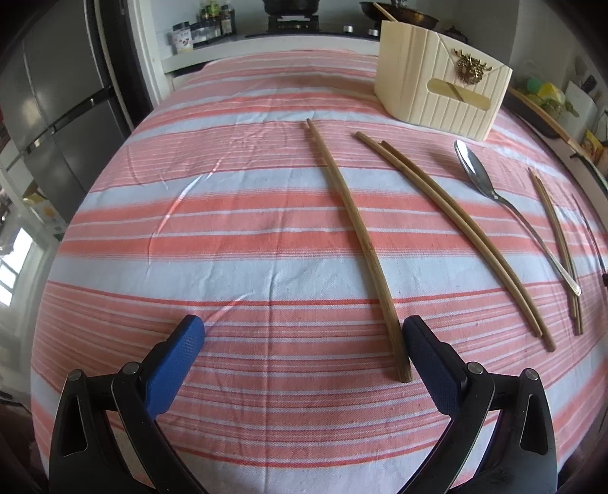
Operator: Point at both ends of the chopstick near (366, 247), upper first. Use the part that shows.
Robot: (308, 118) and (409, 381)
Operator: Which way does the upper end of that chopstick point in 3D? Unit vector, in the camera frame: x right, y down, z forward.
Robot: (-0.19, -0.82, 0.54)
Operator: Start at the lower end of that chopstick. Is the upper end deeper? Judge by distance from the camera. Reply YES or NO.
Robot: YES
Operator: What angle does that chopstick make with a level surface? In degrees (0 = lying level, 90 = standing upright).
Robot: 0 degrees
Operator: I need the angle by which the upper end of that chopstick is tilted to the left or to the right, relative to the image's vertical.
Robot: 21 degrees to the left
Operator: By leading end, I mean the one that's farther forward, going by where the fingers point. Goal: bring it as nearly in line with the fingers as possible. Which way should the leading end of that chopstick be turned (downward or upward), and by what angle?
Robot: turn it 42 degrees downward
